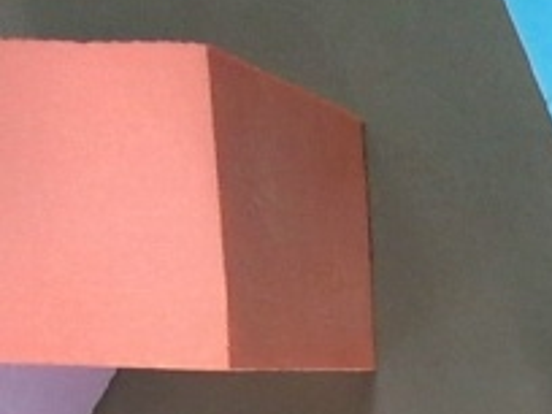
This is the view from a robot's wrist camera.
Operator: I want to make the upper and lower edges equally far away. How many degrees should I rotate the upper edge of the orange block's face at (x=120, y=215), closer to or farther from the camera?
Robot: turn it closer to the camera by 7 degrees
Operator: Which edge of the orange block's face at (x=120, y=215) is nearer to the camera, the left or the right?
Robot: right
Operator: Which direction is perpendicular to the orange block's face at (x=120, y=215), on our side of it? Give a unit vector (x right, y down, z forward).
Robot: (-0.46, -0.12, -0.88)
